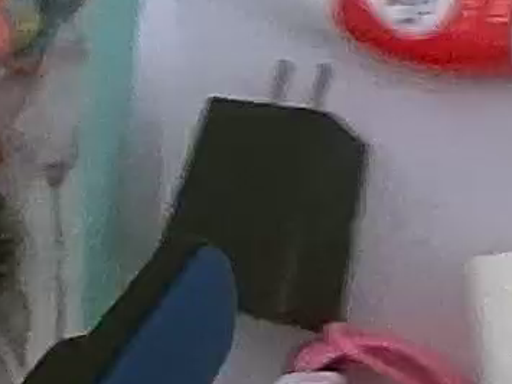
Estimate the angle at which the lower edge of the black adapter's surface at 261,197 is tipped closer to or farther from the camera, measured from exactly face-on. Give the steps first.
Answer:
Normal (right, down, forward): [-0.49, -0.29, -0.82]
Result: 19° closer to the camera
